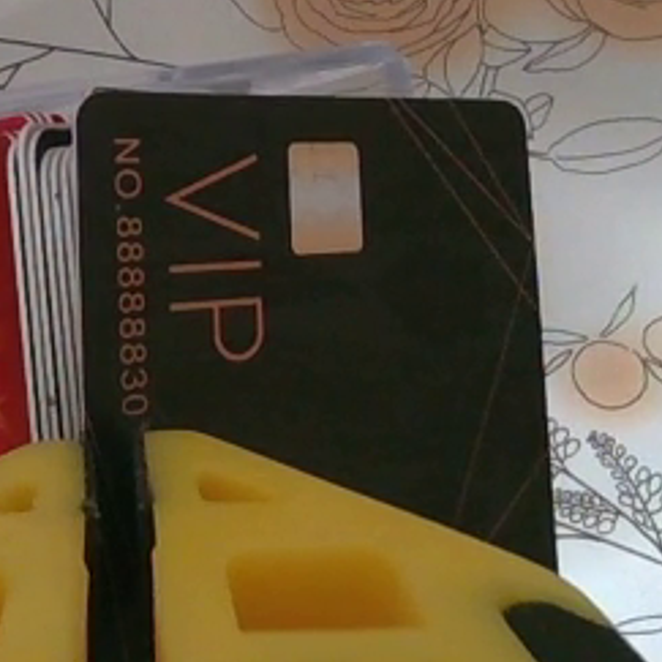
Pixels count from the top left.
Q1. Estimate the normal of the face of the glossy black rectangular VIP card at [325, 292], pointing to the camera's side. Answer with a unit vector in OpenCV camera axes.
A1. [0.56, 0.03, -0.83]

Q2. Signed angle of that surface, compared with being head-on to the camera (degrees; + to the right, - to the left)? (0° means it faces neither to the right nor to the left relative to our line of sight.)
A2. 34

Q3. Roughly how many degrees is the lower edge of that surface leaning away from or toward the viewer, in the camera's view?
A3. 0°.

